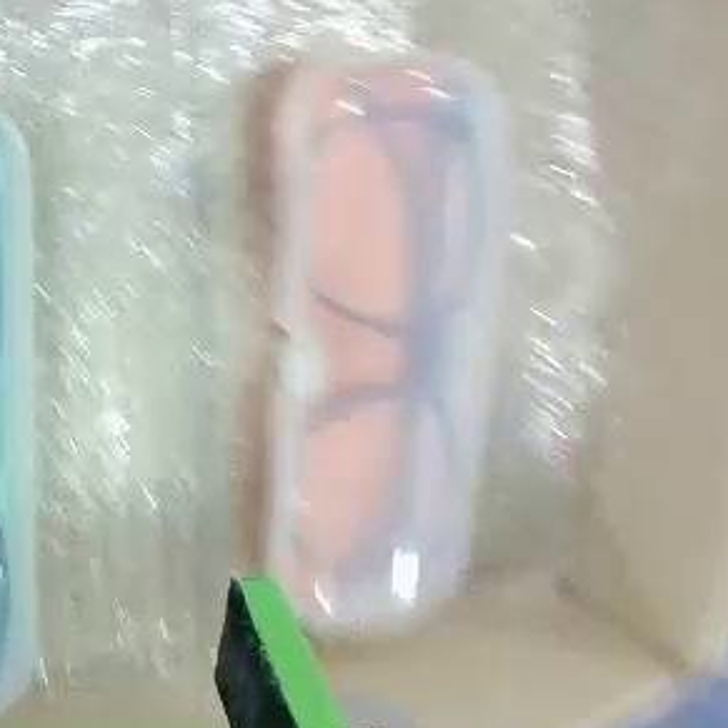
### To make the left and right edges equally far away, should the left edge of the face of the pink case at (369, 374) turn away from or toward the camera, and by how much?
Turn it away from the camera by 21 deg

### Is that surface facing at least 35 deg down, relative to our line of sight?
Nope

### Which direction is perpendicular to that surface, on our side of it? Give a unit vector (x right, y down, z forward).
x=0.34, y=0.29, z=-0.89

